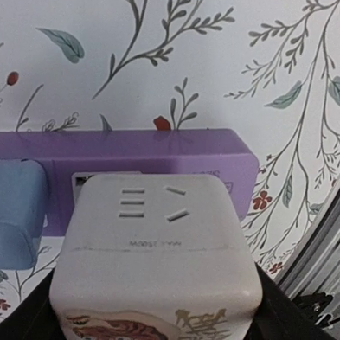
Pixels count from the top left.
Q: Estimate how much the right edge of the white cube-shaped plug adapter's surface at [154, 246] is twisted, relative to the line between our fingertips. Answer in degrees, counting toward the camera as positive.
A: -1
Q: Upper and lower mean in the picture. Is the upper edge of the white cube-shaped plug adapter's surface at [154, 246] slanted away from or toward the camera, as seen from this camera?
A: Away
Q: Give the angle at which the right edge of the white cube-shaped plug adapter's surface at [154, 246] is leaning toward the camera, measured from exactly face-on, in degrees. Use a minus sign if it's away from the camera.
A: -1
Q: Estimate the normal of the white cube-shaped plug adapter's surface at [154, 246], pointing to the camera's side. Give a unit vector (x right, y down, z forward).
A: x=0.04, y=-0.86, z=-0.52
